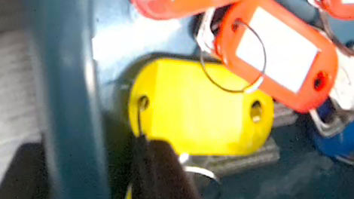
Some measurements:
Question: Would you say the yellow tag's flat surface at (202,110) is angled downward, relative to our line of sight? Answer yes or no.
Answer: Yes

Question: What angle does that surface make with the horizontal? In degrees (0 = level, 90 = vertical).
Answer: 9 degrees

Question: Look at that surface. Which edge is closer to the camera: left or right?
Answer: Left

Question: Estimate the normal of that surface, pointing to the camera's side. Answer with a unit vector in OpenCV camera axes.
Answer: [0.50, 0.35, -0.79]

